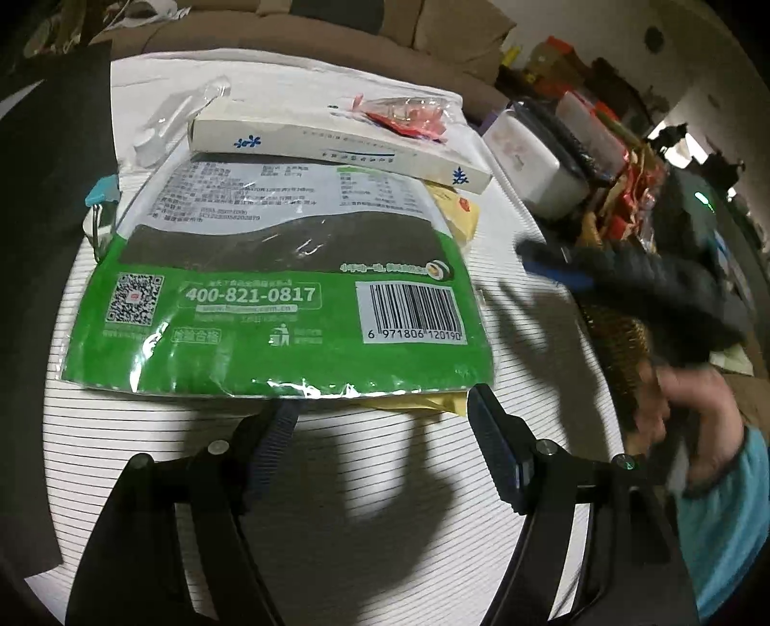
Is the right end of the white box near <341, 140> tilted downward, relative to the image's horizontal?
Yes.
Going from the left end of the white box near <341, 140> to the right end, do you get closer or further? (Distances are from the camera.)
Further.
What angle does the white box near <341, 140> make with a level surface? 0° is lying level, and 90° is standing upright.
4°.
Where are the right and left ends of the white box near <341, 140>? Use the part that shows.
<489, 182> and <189, 126>
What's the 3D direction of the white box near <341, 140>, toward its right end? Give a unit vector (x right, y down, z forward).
(0.93, 0.07, 0.36)
